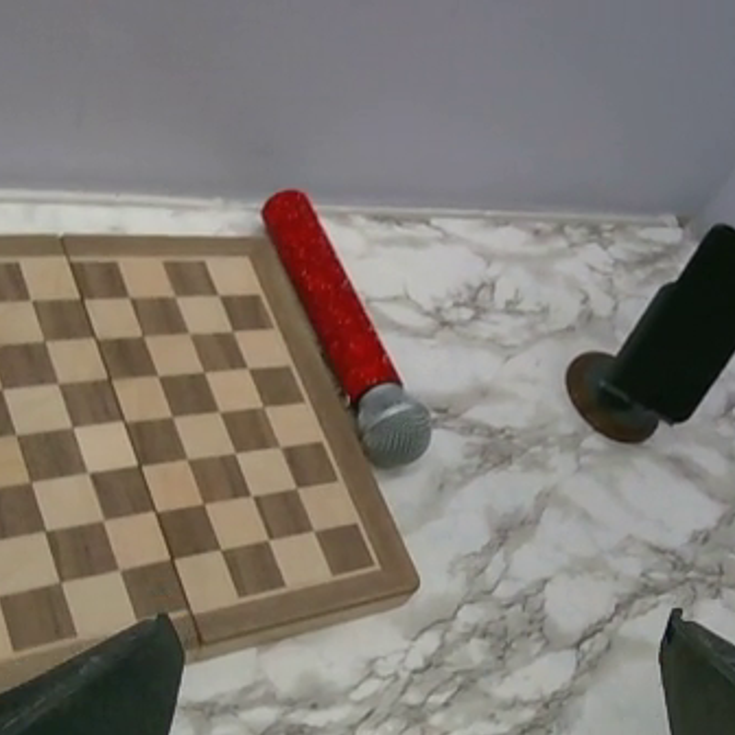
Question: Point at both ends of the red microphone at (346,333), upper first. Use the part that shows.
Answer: (274,194) and (412,461)

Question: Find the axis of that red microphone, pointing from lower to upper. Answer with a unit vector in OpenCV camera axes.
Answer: [-0.39, -0.75, 0.53]

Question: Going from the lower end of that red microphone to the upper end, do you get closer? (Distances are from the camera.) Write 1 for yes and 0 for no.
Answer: 0

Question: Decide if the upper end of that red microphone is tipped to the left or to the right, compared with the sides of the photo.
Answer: Left

